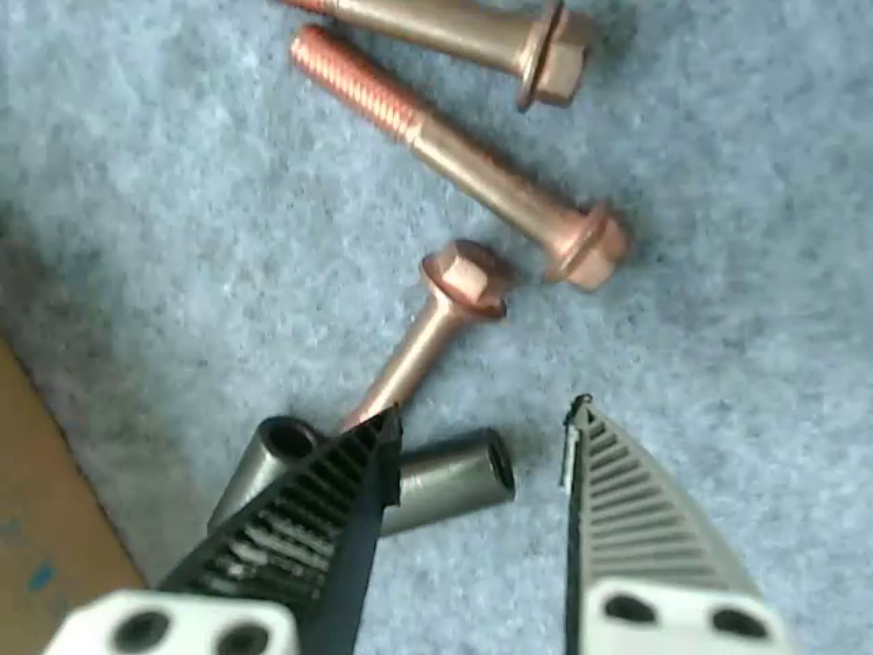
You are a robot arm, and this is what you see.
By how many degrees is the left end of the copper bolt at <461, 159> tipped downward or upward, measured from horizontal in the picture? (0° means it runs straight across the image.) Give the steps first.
Ends: left <295, 37>; right <613, 270>
Result: up by 36 degrees
